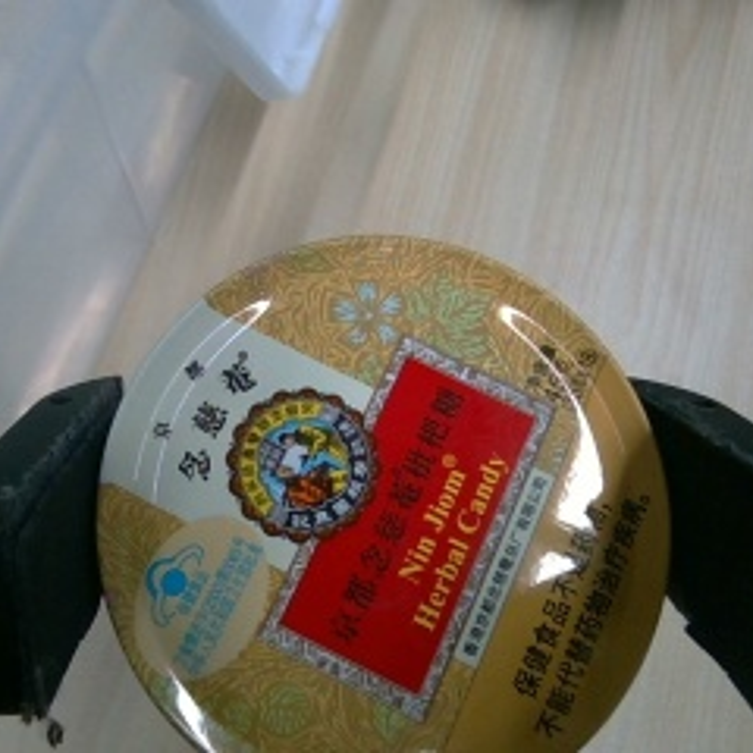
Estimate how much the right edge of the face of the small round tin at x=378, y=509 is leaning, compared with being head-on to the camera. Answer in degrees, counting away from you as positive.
5
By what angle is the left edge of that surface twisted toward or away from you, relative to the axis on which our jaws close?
0 degrees.
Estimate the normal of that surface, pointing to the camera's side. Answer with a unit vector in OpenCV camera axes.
x=0.09, y=-0.15, z=-0.98
